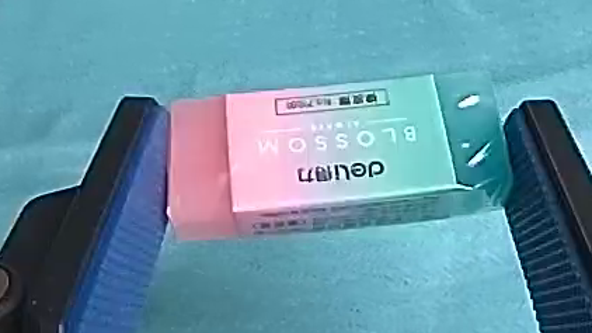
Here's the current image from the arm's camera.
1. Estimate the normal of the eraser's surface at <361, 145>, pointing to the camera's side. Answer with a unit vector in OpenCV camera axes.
x=-0.04, y=-0.42, z=-0.91
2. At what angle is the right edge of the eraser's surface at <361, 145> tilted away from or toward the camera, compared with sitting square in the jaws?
1° toward
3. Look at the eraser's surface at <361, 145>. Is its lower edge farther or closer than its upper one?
closer
